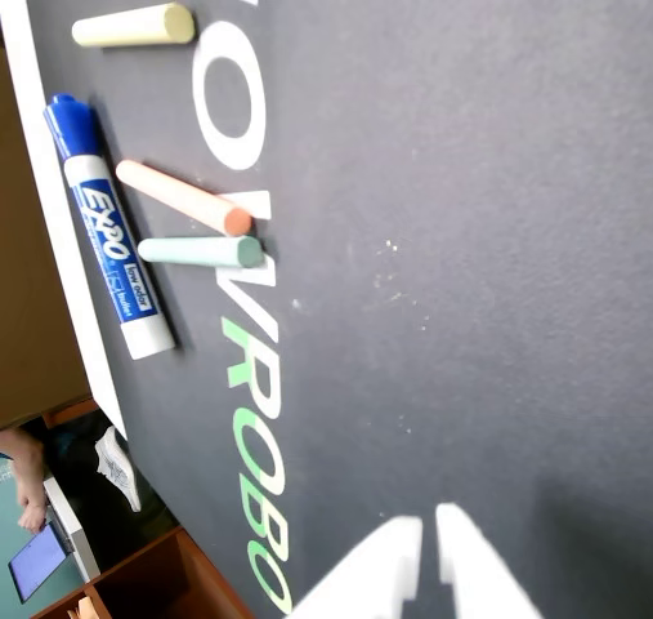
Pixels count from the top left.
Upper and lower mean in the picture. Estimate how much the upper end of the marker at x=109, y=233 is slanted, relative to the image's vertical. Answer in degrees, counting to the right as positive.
-19
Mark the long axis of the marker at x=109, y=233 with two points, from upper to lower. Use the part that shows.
x=61, y=94 and x=152, y=354
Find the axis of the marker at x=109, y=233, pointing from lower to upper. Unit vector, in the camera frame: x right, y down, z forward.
x=-0.29, y=-0.95, z=-0.06
